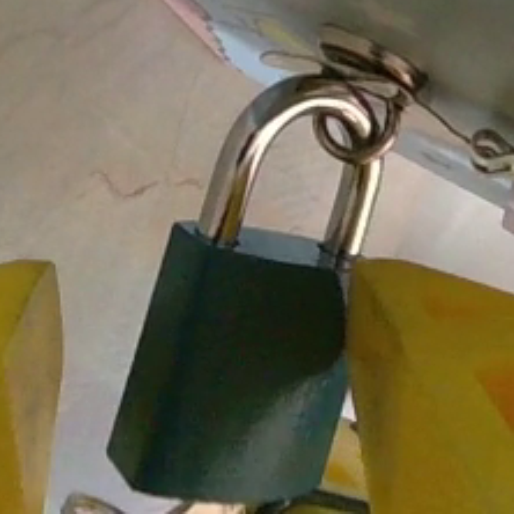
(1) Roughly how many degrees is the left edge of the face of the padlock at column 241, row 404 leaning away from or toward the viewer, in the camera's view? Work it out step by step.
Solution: Normal (right, down, forward): [0.42, 0.36, -0.83]
Result: toward the viewer by 27 degrees
